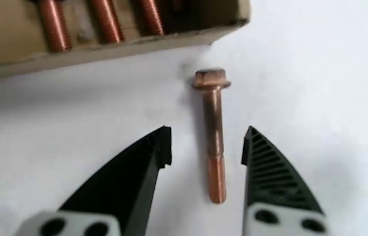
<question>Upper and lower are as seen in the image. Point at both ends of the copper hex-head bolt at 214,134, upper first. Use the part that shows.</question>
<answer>210,69 and 218,203</answer>
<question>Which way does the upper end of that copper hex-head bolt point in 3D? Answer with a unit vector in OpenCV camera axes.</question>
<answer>x=-0.08, y=-0.96, z=-0.26</answer>
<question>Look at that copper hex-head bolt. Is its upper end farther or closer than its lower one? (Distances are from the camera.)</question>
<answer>Closer.</answer>
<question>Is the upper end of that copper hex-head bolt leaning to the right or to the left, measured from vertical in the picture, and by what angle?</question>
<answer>Left by 3°.</answer>
